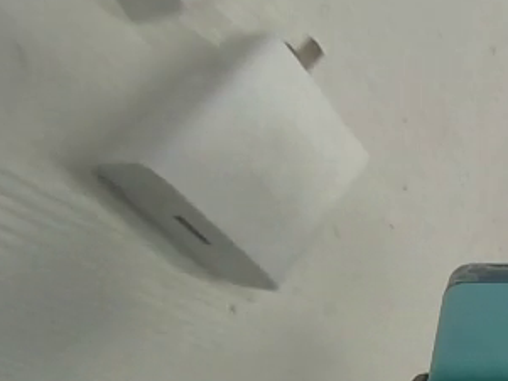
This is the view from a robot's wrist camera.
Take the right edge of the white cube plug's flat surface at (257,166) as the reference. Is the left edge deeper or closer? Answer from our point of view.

Closer

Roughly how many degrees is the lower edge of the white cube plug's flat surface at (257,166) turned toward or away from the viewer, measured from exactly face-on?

4° toward

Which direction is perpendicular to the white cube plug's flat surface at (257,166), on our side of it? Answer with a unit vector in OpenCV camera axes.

[0.54, -0.04, -0.84]

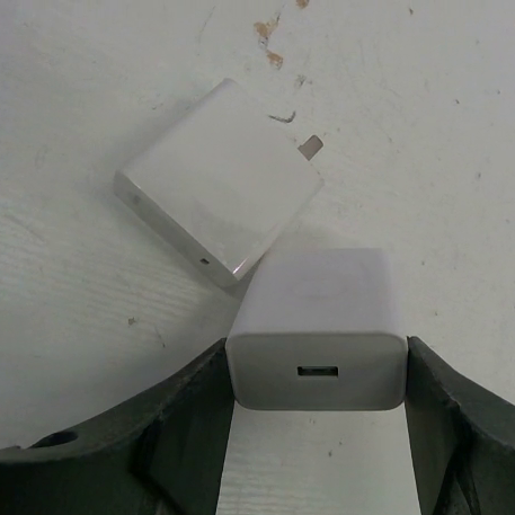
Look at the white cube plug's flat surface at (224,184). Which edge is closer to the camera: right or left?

Left

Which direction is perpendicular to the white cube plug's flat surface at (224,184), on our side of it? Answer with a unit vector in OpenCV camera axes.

[0.32, -0.15, -0.93]

